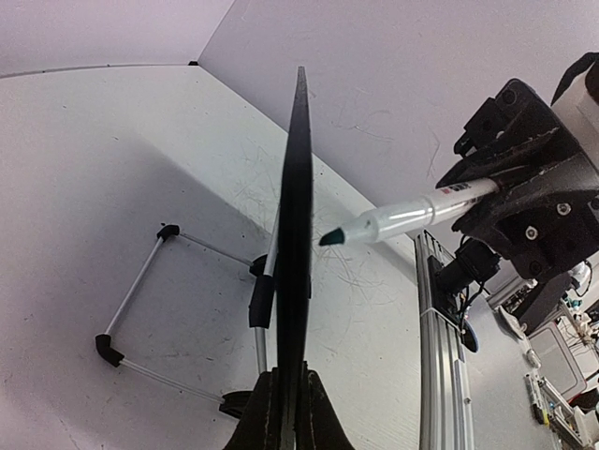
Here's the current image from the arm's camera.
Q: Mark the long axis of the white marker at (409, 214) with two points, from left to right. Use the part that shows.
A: (319, 243) and (499, 184)
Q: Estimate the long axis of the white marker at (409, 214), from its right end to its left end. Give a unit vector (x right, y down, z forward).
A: x=-0.88, y=0.24, z=-0.40
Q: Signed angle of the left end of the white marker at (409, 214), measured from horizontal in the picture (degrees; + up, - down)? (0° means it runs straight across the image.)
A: -18
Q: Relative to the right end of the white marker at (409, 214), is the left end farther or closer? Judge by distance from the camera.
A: closer
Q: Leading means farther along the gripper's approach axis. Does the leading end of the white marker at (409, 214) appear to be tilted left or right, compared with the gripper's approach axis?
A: right
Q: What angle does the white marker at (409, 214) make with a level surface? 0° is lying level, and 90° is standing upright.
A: 27°
